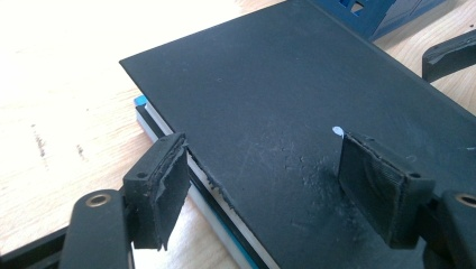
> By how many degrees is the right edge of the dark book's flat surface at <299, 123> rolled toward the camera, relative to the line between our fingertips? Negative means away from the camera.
-7
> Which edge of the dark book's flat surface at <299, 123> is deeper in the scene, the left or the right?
The right edge
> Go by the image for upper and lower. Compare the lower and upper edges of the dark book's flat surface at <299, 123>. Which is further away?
The upper edge
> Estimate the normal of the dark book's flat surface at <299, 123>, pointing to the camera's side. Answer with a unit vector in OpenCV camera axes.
(0.12, -0.52, -0.85)
